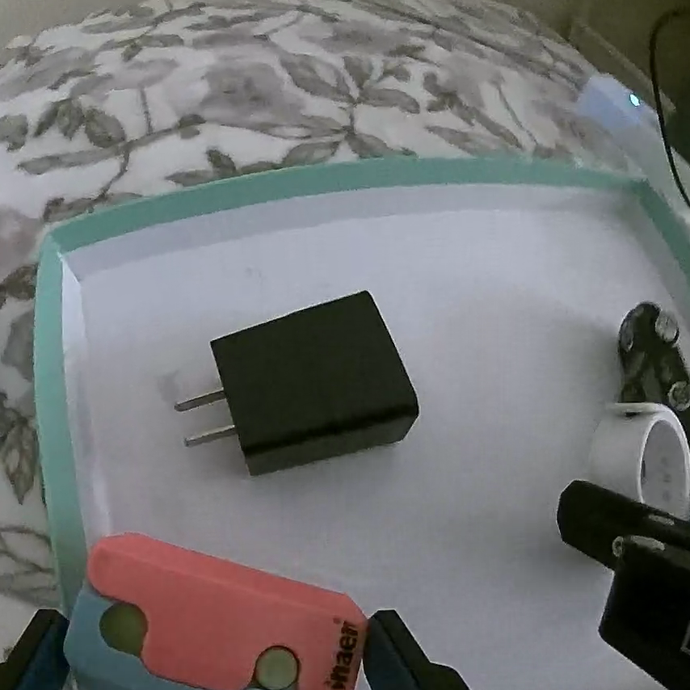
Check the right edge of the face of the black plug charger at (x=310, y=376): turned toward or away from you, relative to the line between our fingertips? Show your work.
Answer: Normal (right, down, forward): [0.07, -0.46, -0.89]
Line between the fingertips: [0.96, 0.05, 0.27]
Result: toward me
